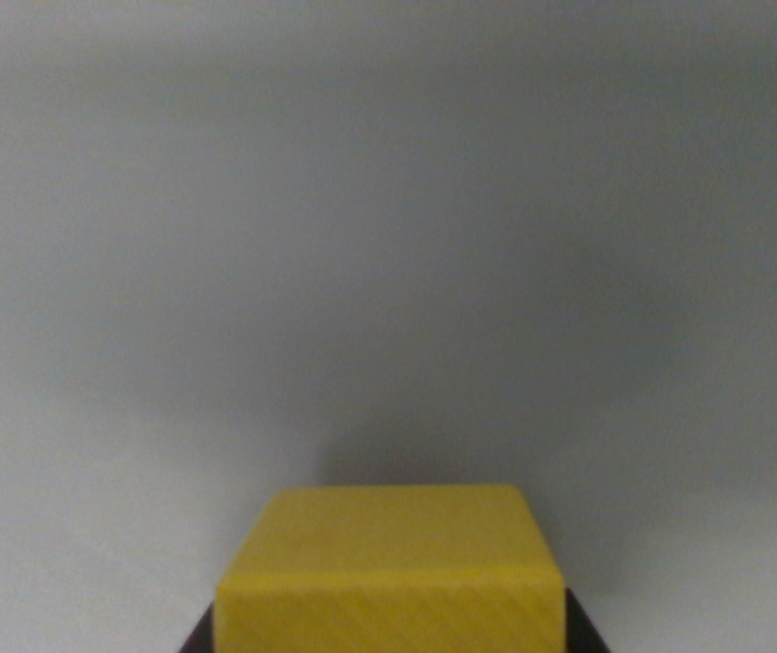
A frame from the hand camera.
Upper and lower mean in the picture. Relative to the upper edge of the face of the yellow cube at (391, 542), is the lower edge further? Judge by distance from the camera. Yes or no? No
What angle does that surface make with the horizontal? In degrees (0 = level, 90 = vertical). 89 degrees
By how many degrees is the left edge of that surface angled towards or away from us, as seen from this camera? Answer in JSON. {"direction": "away", "degrees": 1}
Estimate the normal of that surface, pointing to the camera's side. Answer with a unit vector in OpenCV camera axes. (-0.01, -1.00, -0.09)
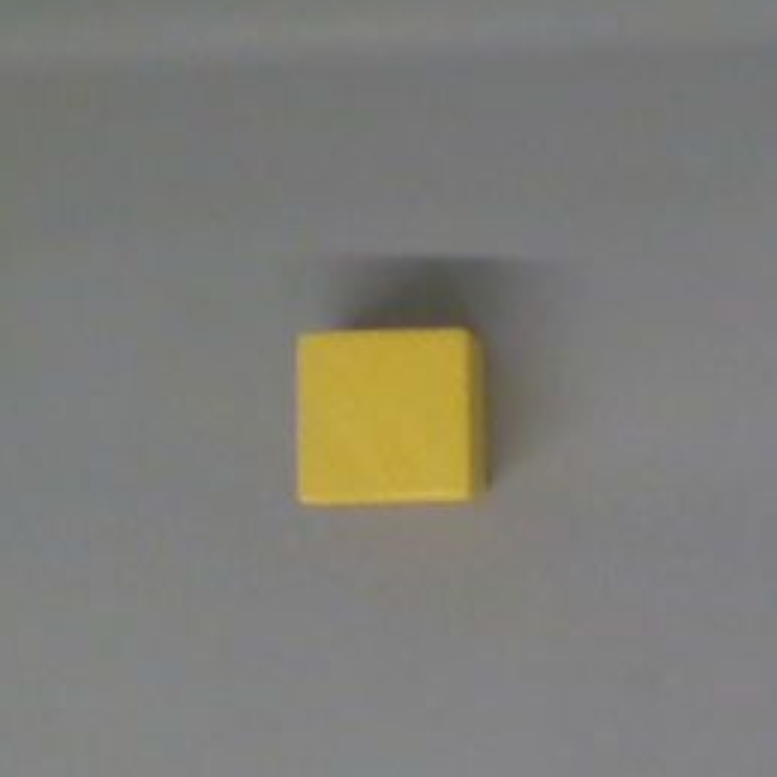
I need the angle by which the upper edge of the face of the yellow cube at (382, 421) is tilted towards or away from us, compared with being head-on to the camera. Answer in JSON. {"direction": "none", "degrees": 0}
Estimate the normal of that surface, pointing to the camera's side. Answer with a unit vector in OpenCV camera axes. (-0.14, -0.02, -0.99)
